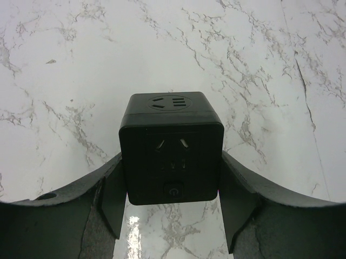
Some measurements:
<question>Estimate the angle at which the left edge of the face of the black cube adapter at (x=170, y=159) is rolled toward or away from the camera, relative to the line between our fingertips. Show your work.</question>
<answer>Normal (right, down, forward): [0.06, 0.42, -0.91]
Line between the fingertips: [1.00, -0.01, -0.02]
Result: 4° toward the camera</answer>
